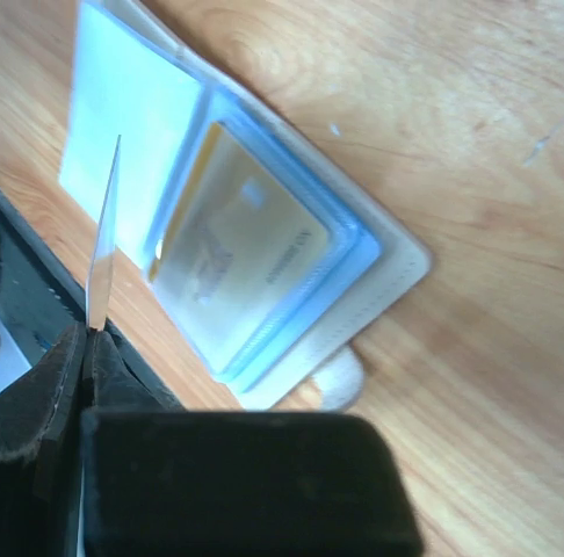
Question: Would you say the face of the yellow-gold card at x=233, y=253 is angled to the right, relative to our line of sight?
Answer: No.

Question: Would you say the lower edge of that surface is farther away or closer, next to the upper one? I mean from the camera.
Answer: Farther away.

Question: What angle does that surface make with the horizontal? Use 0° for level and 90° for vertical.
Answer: 1°.

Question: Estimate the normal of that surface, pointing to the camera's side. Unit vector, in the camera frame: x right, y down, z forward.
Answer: x=-0.64, y=0.32, z=-0.70

